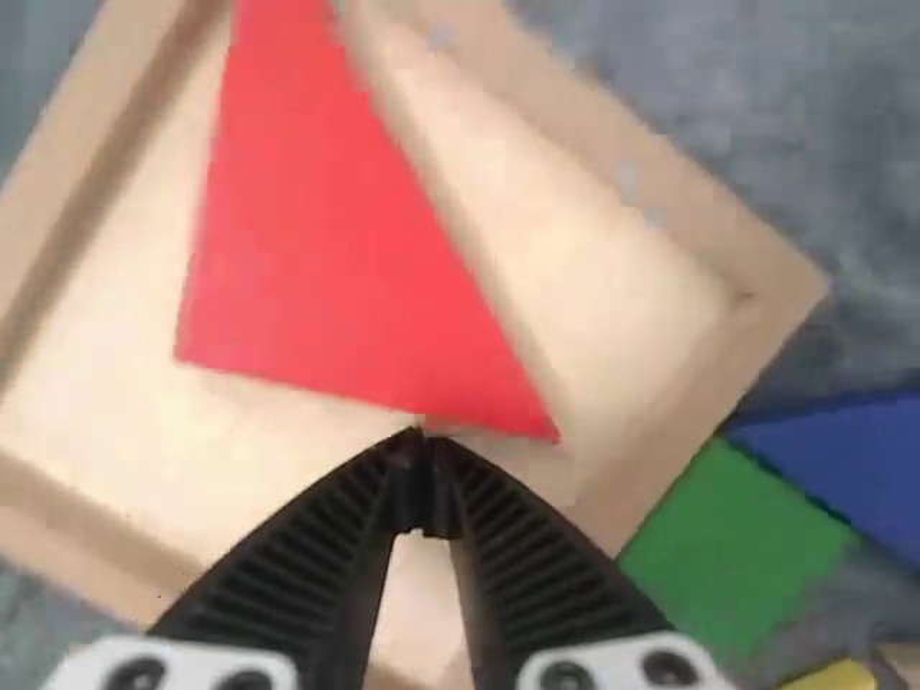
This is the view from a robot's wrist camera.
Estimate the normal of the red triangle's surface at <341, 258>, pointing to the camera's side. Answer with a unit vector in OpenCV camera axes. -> [0.09, 0.16, -0.98]
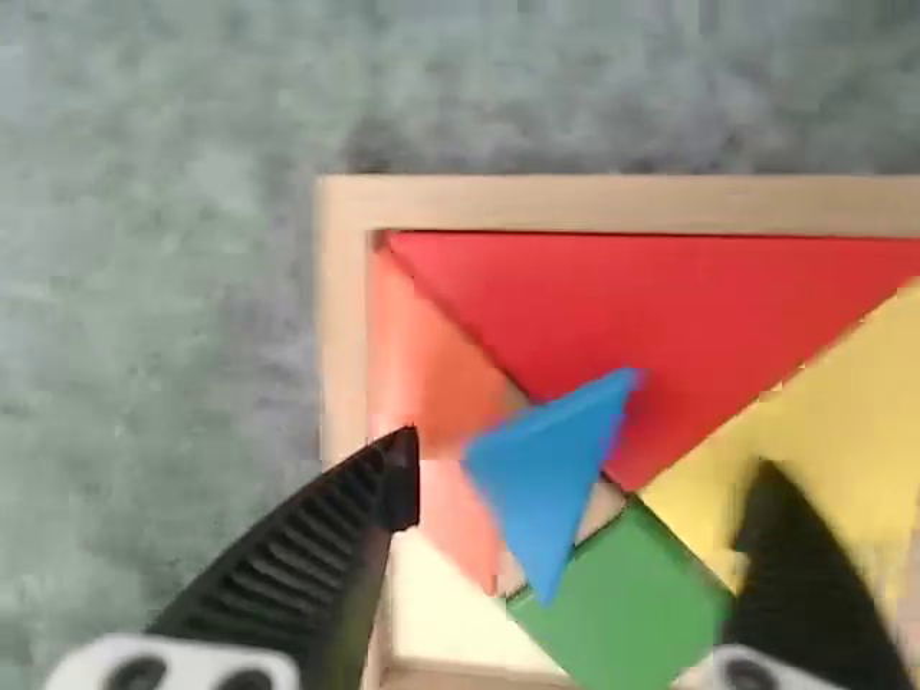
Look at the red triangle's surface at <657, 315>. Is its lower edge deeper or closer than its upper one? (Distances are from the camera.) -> deeper
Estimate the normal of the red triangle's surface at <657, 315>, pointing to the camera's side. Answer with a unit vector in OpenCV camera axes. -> [-0.18, 0.25, -0.95]
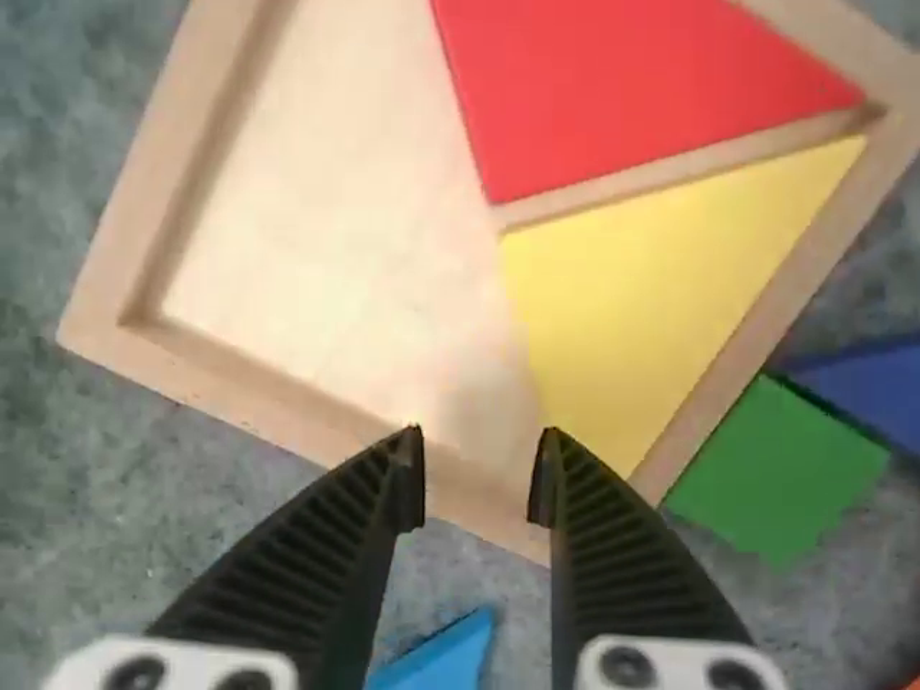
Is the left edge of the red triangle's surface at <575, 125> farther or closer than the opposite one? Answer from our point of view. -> closer
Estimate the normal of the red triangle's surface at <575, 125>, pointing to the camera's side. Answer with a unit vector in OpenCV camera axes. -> [0.08, 0.29, -0.95]
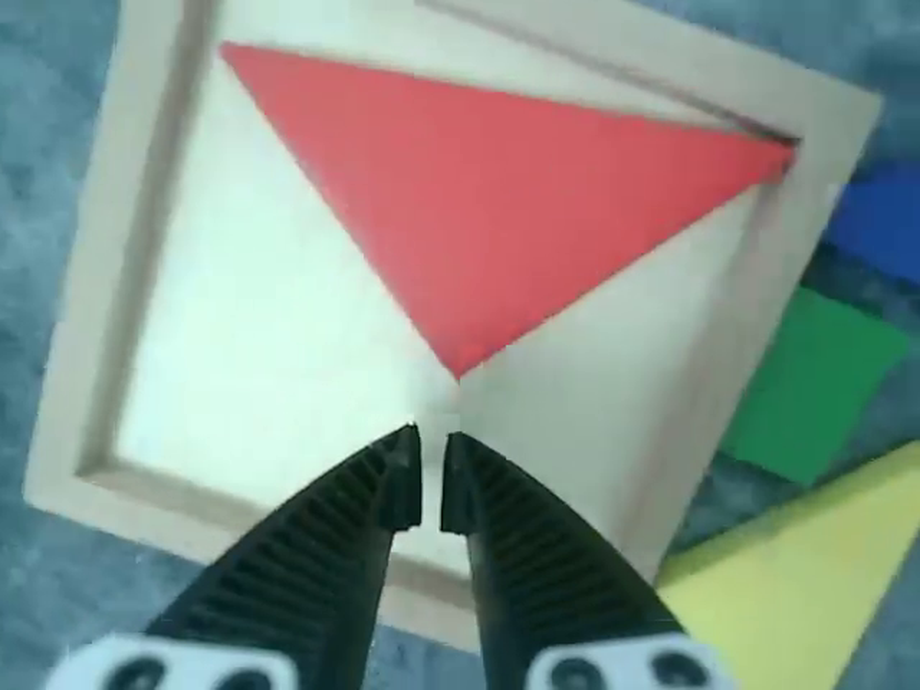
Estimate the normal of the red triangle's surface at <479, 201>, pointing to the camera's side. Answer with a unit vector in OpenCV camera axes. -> [-0.03, 0.25, -0.97]
